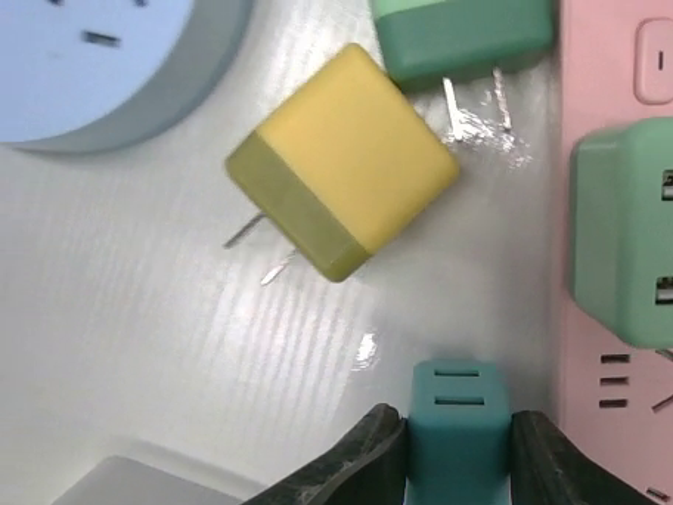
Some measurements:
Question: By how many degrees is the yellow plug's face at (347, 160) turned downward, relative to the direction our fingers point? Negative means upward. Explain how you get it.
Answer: Normal (right, down, forward): x=-0.16, y=0.08, z=-0.98
Fingers: x=0.16, y=-0.65, z=0.74
Result: -36

